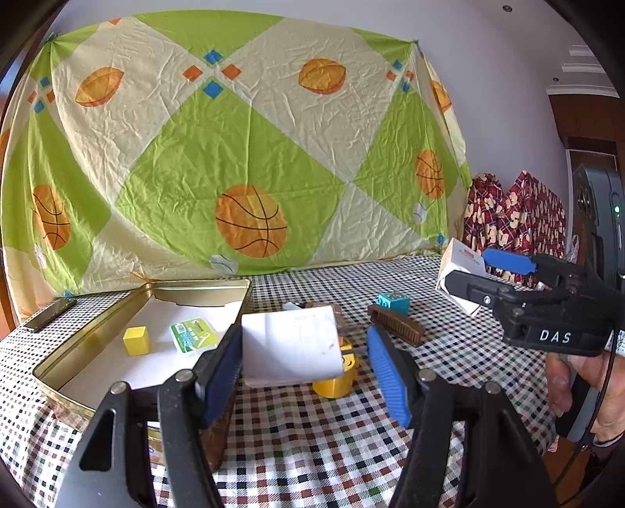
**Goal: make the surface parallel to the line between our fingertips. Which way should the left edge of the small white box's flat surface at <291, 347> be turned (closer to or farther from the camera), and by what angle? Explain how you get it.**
Normal (right, down, forward): [0.02, -0.57, -0.82]
Line between the fingertips: [1.00, 0.01, 0.04]
Result: turn it 1° closer to the camera

